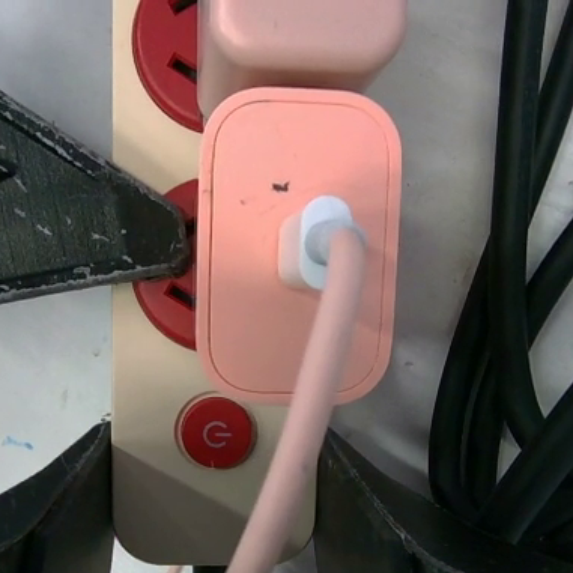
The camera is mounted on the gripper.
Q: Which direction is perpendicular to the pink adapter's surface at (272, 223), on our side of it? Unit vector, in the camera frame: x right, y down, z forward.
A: [0.13, 0.07, -0.99]
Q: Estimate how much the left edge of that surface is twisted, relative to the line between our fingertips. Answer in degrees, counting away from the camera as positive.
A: -2
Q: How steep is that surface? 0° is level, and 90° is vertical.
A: 32°
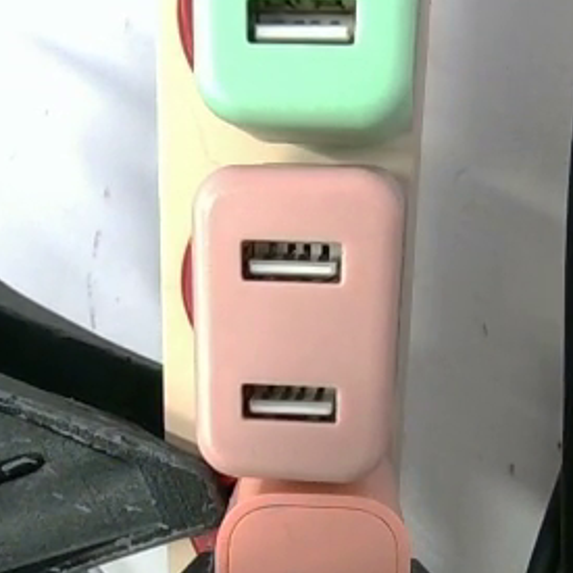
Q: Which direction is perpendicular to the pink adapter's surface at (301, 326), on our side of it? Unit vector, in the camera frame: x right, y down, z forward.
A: [-0.10, 0.09, -0.99]
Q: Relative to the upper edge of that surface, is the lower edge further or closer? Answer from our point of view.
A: Further
